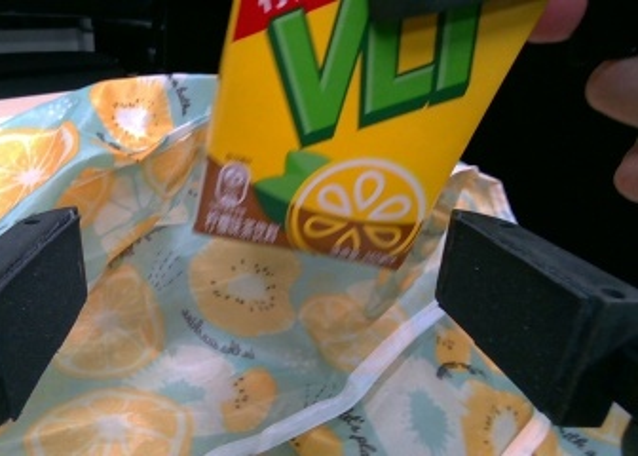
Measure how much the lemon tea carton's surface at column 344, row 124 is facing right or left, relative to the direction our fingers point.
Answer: 2° left
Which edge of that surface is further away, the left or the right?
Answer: The right edge
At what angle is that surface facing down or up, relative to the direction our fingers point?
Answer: 12° down
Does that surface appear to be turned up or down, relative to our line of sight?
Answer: Down
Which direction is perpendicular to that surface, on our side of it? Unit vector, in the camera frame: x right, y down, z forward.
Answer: x=0.13, y=0.50, z=-0.86
